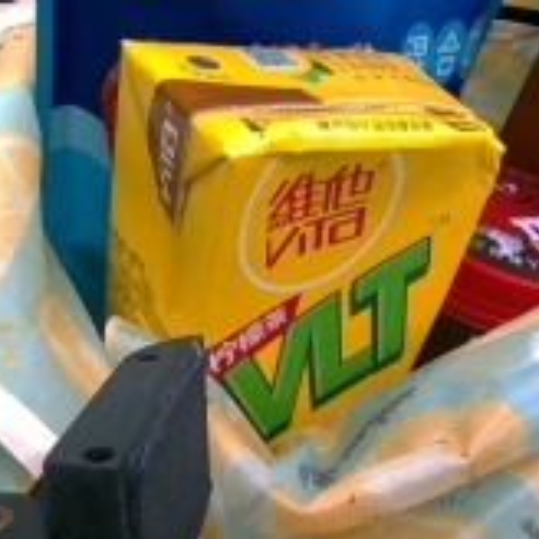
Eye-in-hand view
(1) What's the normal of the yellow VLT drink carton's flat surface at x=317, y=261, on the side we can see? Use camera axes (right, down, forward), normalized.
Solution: [0.46, 0.54, -0.71]
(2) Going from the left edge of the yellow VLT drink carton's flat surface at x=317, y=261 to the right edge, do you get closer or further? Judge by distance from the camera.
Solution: Further
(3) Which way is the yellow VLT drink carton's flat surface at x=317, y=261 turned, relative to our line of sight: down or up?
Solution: Down
